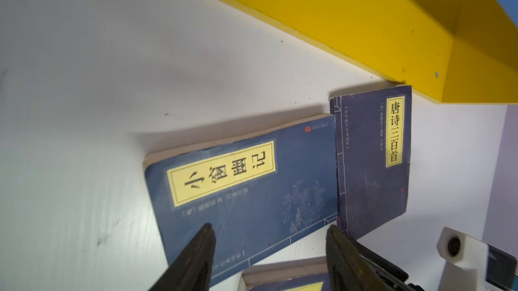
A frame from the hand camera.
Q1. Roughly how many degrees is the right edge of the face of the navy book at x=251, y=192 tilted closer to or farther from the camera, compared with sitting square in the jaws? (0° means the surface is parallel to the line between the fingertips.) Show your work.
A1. Normal (right, down, forward): (0.42, 0.25, -0.87)
Line between the fingertips: (1.00, 0.00, -0.06)
Result: 28 degrees farther

